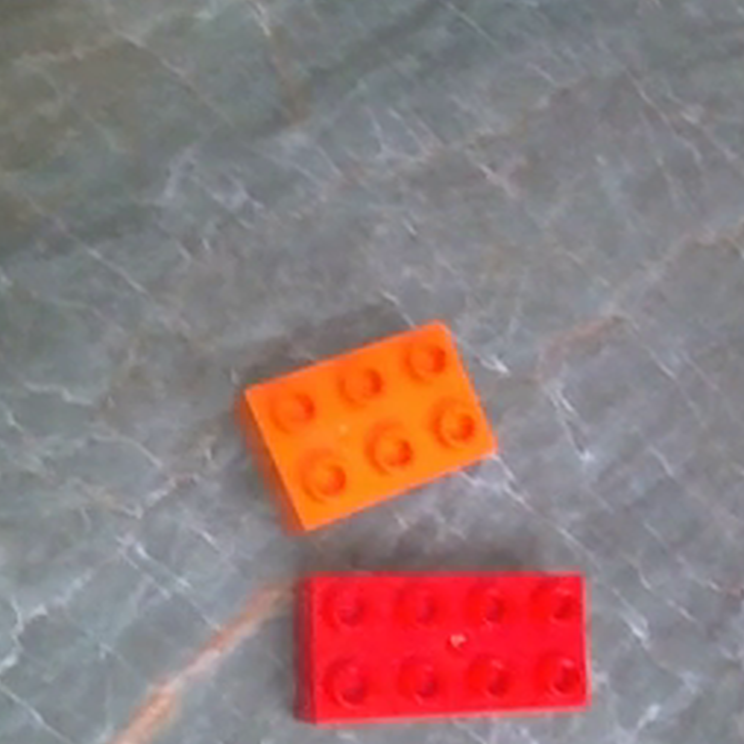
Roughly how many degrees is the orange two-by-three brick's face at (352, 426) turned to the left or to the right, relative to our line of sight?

13° right

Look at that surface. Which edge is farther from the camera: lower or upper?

Upper

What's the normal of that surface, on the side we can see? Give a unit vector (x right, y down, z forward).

(0.23, -0.24, -0.94)

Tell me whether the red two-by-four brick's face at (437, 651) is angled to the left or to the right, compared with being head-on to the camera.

Right

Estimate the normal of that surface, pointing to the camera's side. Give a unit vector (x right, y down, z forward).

(0.25, -0.26, -0.93)

